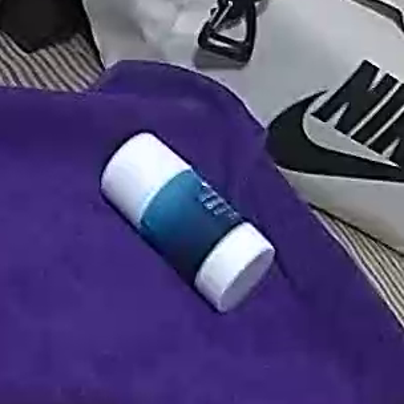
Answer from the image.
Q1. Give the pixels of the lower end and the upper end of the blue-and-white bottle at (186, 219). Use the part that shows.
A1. (253, 291) and (116, 149)

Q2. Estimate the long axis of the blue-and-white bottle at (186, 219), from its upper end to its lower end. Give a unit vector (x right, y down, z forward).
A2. [0.68, 0.65, -0.32]

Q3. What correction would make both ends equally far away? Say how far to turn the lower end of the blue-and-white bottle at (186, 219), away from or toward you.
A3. Turn it away from me by 19 degrees.

